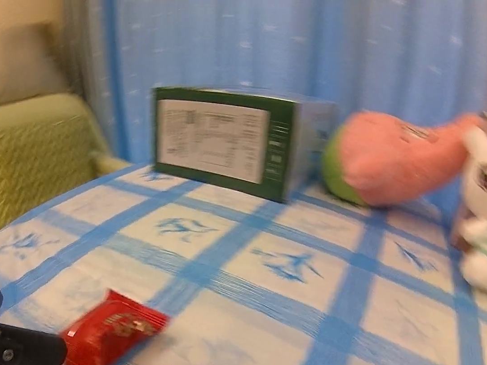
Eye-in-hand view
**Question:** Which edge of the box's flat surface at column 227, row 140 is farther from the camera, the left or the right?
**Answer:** left

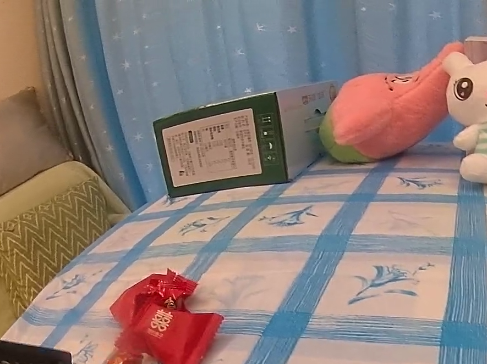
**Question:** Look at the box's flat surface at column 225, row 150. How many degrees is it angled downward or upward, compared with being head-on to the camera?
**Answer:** down by 14 degrees

